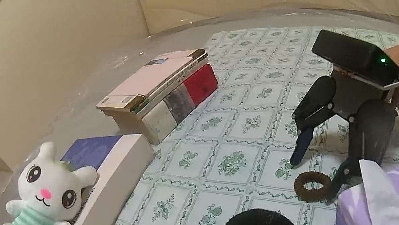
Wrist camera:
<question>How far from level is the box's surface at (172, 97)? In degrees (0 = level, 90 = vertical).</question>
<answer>80°</answer>
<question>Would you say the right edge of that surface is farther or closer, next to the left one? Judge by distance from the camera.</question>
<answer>Farther</answer>
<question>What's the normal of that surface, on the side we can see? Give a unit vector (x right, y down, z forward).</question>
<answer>[0.65, -0.04, -0.76]</answer>
